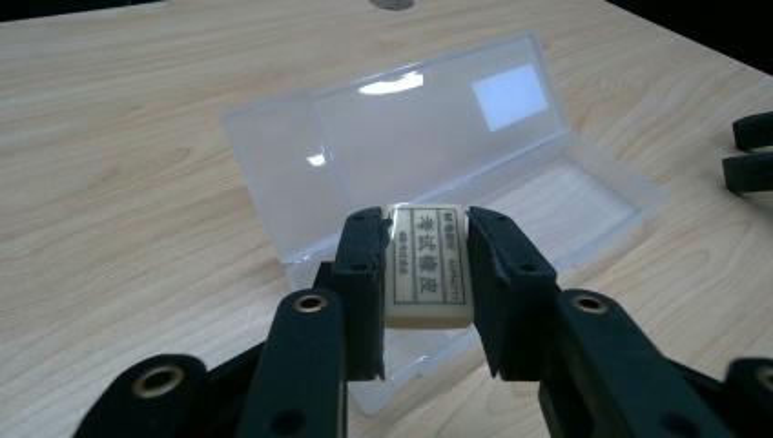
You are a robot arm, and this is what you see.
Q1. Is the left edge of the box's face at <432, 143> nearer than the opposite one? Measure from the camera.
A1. yep

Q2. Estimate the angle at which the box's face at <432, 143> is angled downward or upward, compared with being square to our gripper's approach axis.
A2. upward by 21°

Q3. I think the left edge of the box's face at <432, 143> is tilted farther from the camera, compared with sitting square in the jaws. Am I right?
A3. nope

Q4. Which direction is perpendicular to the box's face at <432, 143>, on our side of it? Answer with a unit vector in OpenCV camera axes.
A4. x=0.46, y=-0.06, z=-0.89

